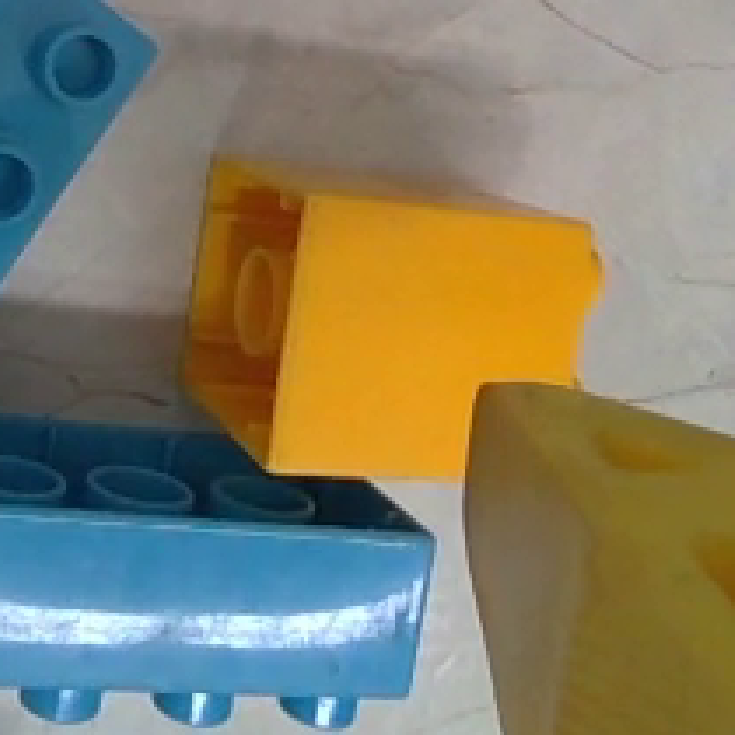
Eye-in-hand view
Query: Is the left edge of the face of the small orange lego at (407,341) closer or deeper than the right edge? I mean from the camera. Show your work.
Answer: Normal (right, down, forward): [0.43, 0.26, -0.86]
Result: closer
